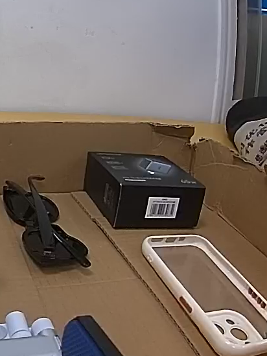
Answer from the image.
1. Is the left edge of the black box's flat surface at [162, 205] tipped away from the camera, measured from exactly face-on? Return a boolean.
False
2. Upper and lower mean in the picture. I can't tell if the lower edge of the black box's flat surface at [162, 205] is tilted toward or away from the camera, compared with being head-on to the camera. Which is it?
Away from the camera.
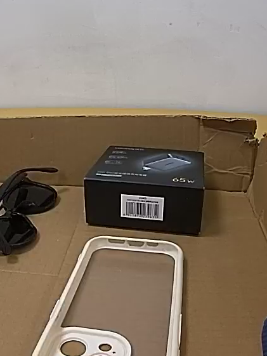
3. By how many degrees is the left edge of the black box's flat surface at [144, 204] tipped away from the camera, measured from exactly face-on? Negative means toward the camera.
10
